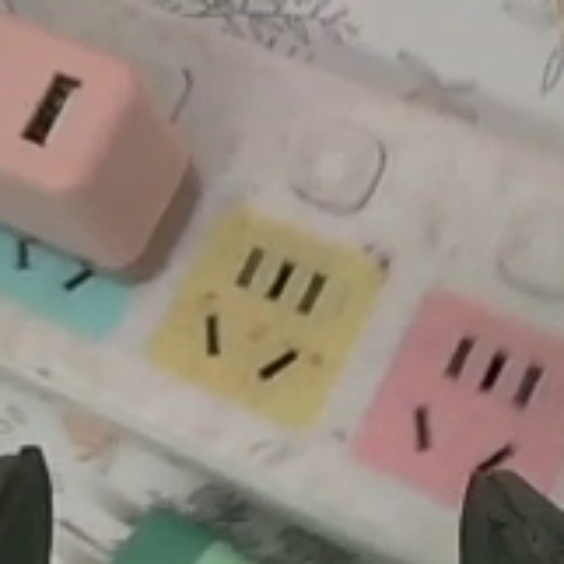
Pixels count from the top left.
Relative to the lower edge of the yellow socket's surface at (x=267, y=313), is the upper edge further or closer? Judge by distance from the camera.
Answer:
Further.
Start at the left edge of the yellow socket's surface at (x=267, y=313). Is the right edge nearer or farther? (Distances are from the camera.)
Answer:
Nearer.
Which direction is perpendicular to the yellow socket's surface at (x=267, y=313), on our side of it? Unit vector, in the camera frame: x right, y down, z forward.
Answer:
[-0.18, -0.32, -0.93]
